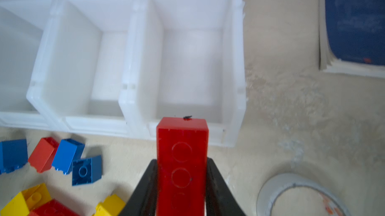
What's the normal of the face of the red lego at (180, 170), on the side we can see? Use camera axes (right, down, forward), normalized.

(0.02, 0.23, -0.97)

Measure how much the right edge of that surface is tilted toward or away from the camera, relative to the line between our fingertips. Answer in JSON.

{"direction": "toward", "degrees": 4}

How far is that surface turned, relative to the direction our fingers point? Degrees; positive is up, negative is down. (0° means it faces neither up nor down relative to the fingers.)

21

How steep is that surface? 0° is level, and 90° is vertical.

19°

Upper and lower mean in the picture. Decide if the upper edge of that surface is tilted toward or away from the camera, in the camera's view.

toward

